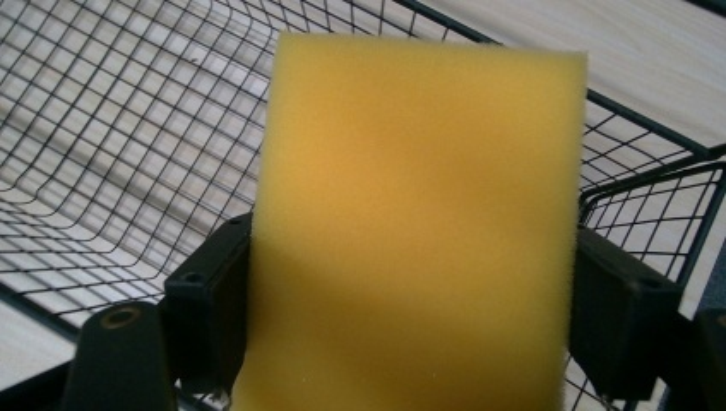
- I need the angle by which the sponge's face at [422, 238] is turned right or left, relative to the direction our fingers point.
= Left by 4 degrees
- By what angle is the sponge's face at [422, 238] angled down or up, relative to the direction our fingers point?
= Up by 18 degrees
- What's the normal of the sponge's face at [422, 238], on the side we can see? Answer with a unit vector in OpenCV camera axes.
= [-0.06, 0.00, -1.00]
